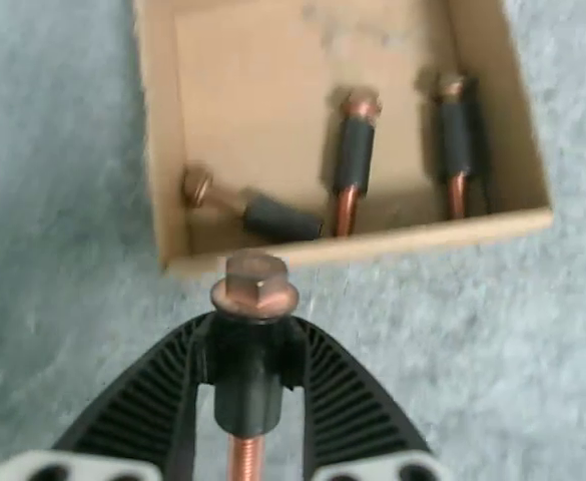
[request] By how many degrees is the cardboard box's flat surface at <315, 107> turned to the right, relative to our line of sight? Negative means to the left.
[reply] 3
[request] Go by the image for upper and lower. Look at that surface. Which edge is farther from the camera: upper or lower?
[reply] upper
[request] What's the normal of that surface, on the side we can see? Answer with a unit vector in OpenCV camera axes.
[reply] x=0.01, y=-0.20, z=-0.98
